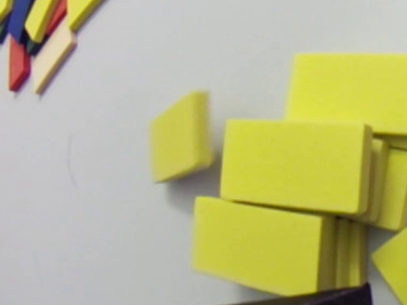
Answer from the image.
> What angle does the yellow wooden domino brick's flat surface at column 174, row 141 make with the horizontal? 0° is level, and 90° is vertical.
16°
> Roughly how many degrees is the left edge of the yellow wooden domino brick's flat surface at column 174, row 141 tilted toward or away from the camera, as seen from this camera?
away by 60°
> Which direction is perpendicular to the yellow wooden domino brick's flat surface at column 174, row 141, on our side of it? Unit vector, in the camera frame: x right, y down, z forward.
x=-0.83, y=0.01, z=-0.55
